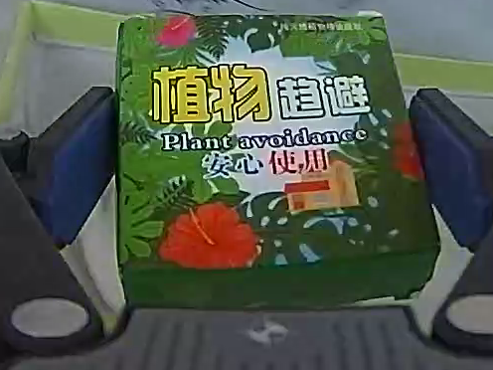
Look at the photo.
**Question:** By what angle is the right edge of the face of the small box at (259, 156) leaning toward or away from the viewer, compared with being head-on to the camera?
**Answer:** 4 degrees away from the viewer

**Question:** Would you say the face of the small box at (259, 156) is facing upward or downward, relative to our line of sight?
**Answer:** Upward

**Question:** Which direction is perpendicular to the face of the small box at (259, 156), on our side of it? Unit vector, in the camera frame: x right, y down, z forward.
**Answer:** x=0.05, y=-0.43, z=-0.90

